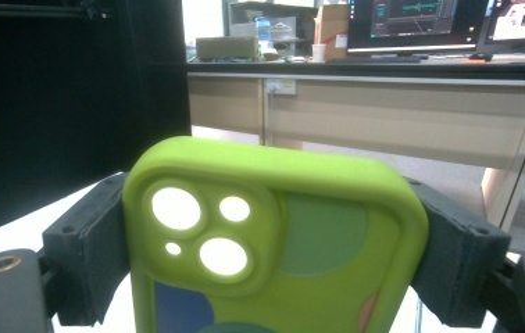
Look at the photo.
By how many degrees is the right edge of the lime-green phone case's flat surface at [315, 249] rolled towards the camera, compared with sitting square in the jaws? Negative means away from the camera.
7
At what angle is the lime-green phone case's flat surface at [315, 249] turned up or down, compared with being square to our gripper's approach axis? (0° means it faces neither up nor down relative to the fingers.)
0 degrees
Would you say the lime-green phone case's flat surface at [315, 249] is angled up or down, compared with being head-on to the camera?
down
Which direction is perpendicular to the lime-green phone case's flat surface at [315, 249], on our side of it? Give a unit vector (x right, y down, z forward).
x=-0.02, y=0.31, z=-0.95
